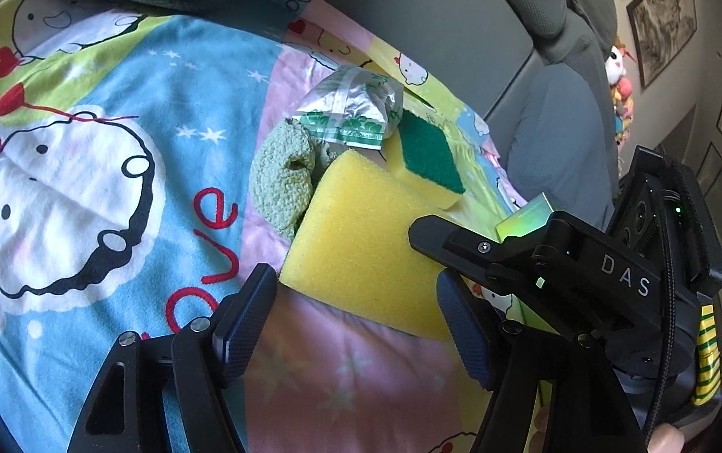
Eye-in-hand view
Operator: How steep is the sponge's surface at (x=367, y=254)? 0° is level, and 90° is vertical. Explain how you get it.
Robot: Normal (right, down, forward): [0.34, 0.01, -0.94]
Up: [0.57, -0.53, -0.63]
Result: 39 degrees
